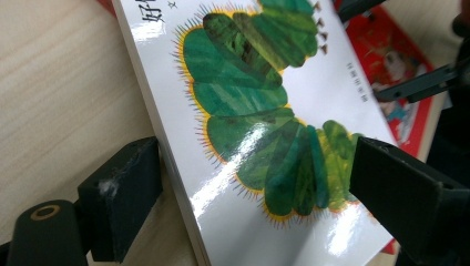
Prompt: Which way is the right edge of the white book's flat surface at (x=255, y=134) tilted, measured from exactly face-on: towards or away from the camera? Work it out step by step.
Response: Normal (right, down, forward): (0.39, -0.21, -0.90)
Result: Away from the camera.

